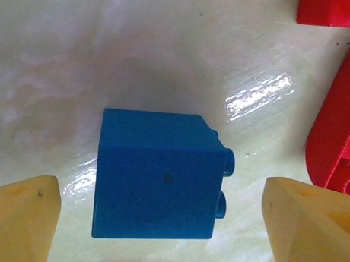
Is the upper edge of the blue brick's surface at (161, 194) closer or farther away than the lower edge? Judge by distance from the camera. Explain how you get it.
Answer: Normal (right, down, forward): [0.17, 0.36, -0.92]
Result: closer
